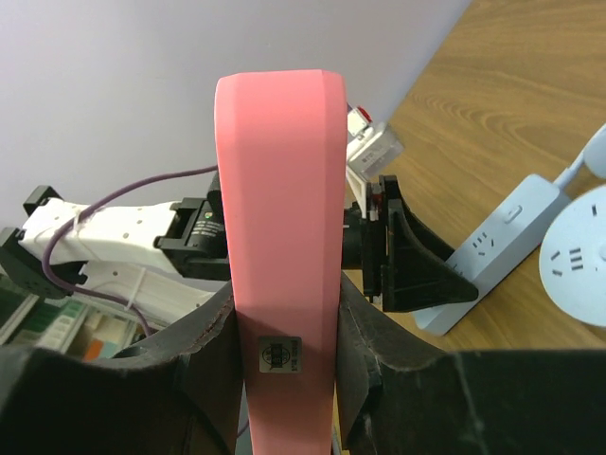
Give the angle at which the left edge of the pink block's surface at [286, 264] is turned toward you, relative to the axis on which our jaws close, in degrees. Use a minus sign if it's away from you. 1
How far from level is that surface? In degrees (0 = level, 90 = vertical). 84 deg
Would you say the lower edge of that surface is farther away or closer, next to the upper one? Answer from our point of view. Farther away
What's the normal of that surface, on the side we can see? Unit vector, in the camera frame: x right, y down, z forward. x=0.01, y=0.45, z=-0.90
